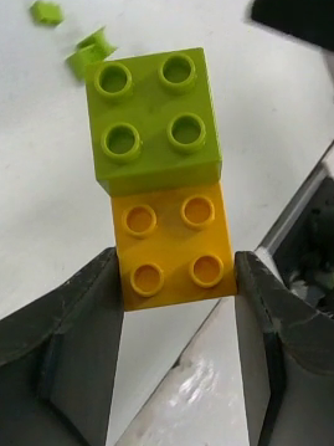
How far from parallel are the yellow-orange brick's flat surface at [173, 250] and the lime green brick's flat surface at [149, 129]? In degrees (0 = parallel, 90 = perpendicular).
2 deg

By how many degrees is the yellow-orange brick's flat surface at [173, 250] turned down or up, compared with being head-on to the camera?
4 deg up

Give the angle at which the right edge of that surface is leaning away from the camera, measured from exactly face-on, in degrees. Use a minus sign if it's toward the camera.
-4

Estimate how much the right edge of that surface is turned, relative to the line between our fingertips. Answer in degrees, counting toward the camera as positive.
0

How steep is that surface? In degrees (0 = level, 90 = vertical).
53 deg

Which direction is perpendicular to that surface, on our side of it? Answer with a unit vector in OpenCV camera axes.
x=-0.09, y=-0.13, z=-0.99

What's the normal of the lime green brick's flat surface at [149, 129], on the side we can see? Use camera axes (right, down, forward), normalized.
x=-0.05, y=-0.11, z=-0.99

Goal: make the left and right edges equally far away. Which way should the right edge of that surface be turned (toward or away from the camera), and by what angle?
turn it 5 deg away from the camera

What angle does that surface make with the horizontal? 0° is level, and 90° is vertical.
52 deg

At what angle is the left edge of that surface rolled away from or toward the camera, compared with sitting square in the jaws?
2 deg toward the camera

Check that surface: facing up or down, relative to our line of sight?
up

